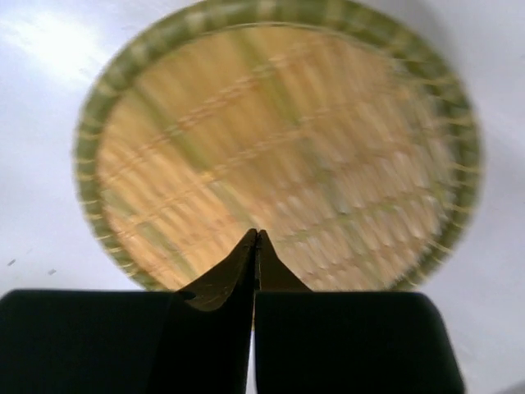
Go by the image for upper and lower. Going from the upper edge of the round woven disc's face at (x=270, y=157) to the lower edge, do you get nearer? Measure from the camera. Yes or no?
no
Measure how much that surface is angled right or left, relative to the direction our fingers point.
4 degrees right
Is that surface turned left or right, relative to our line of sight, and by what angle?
4 degrees right
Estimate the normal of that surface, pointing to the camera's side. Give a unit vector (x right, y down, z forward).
[0.04, 0.51, -0.86]
